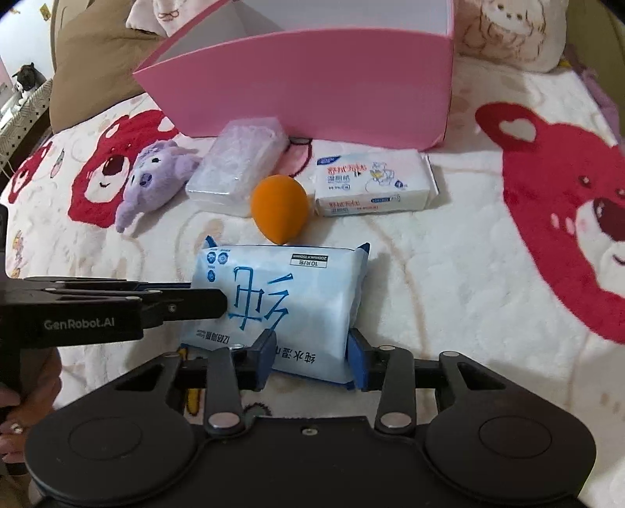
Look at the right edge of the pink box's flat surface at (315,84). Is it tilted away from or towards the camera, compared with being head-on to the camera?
towards
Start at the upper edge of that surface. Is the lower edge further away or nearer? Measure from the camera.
further away
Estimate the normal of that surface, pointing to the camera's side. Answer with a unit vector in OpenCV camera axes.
(-0.33, 0.90, -0.29)
